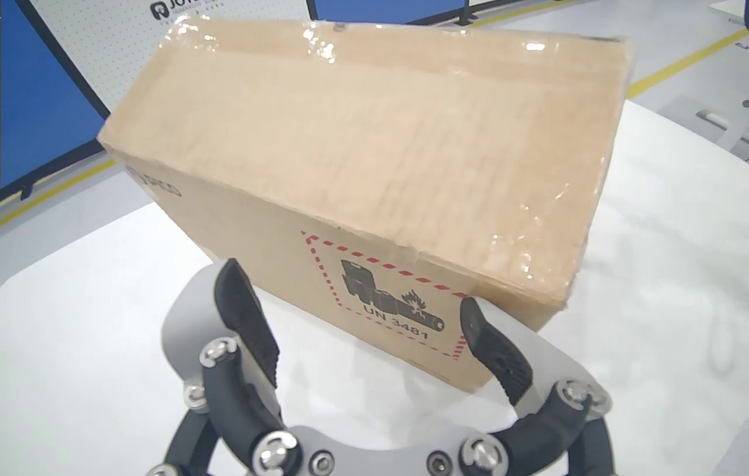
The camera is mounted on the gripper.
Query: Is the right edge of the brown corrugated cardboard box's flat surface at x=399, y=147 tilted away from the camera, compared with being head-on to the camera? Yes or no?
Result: No
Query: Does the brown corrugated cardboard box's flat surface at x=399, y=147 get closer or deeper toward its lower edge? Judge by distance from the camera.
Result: Closer
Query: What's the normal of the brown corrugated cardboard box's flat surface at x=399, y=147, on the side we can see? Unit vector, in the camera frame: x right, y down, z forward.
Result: x=-0.23, y=-0.34, z=-0.91
